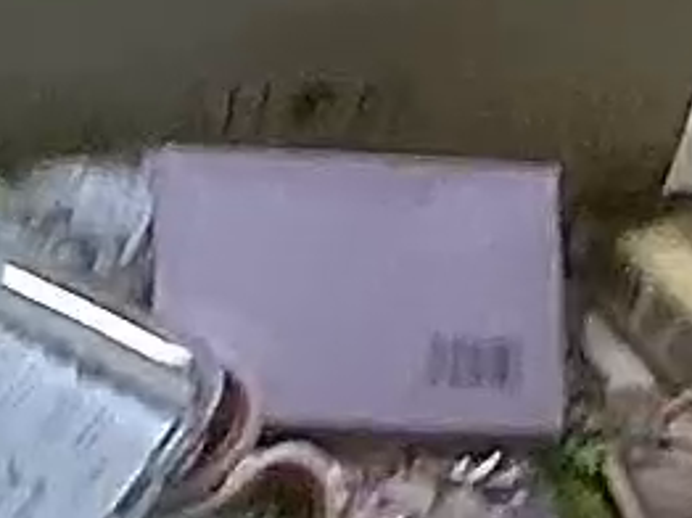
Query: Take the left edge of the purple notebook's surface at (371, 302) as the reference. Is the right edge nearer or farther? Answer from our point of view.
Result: Farther
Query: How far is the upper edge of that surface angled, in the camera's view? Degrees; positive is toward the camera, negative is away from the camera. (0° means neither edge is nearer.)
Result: -22
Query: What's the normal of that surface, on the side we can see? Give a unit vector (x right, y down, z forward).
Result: [0.14, -0.39, -0.91]
